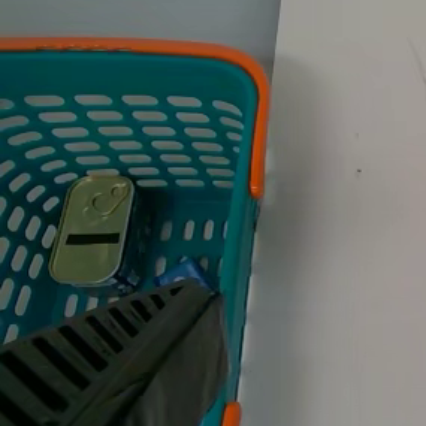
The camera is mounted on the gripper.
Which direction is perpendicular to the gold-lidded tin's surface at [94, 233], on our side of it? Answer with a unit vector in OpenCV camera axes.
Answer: x=-0.32, y=-0.43, z=-0.85
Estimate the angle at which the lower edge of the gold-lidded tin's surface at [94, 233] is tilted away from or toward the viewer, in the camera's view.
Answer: toward by 26 degrees
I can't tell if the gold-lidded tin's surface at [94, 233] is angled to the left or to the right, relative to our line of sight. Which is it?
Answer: left
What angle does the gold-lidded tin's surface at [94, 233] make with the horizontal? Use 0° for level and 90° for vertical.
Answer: 1 degree
